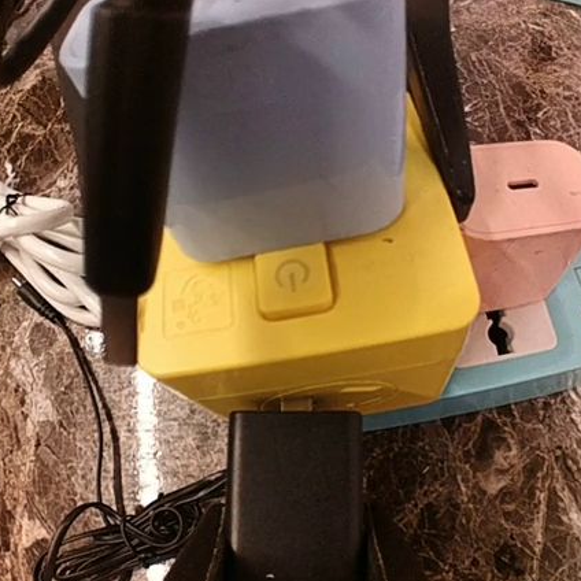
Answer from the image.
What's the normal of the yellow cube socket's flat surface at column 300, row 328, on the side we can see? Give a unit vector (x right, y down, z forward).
(-0.19, -0.37, -0.91)
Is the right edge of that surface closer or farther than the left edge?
closer
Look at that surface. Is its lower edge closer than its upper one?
yes
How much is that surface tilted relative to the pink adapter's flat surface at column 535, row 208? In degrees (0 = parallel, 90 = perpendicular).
5 degrees
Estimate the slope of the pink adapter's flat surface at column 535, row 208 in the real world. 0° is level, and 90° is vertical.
3 degrees
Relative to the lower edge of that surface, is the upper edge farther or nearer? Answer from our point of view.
farther
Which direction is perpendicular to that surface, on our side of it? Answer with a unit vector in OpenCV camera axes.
(-0.13, -0.44, -0.89)
